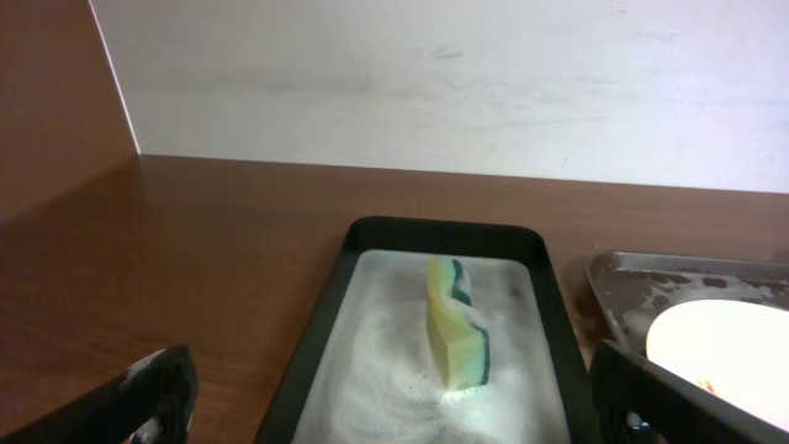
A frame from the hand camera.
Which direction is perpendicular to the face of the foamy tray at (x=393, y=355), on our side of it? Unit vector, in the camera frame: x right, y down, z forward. (0.00, -0.86, -0.50)
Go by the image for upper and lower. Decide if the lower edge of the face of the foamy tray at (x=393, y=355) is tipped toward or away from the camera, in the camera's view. Toward.
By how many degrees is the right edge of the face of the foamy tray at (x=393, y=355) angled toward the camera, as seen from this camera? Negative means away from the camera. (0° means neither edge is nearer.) 0
